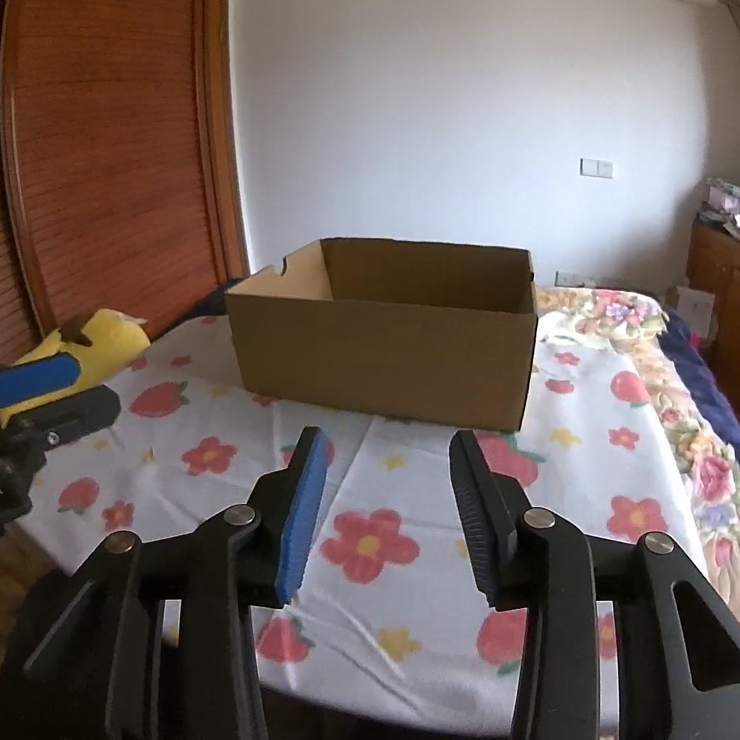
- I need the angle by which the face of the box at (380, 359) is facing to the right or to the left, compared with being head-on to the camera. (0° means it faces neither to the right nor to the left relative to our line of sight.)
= 20° left
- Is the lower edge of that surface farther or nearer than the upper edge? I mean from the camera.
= farther
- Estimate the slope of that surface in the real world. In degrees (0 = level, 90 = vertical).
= 88°
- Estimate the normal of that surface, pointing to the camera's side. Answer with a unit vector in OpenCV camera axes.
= [-0.31, 0.53, -0.79]
